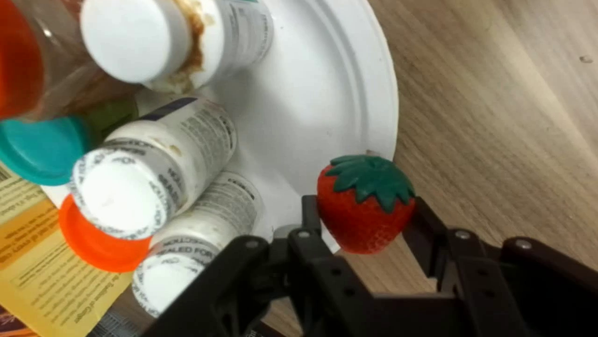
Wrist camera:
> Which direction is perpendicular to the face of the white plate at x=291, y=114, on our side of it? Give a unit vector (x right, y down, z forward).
[-0.15, 0.39, -0.91]
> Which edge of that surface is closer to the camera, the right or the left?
right
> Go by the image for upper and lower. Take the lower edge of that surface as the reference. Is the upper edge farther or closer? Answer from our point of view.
closer
